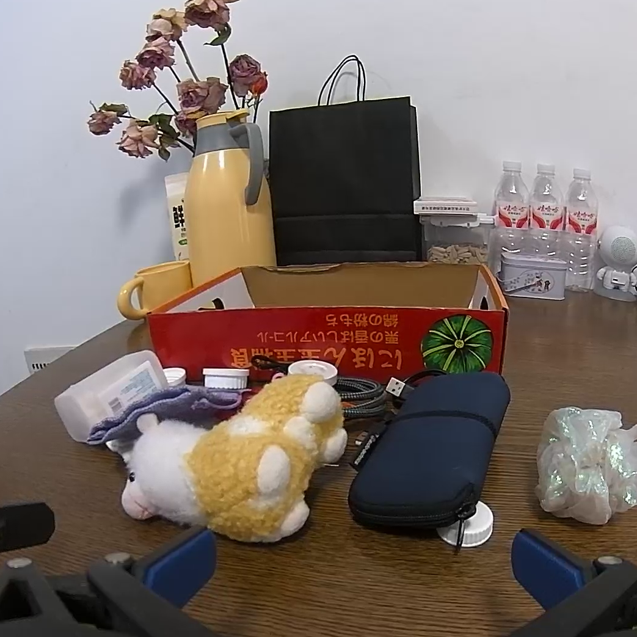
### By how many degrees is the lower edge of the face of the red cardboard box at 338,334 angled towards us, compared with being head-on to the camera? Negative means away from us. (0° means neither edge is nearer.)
-21

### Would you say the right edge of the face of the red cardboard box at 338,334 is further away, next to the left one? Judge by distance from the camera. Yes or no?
No.

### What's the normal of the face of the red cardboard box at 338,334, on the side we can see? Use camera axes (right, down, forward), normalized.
[-0.24, 0.32, -0.92]

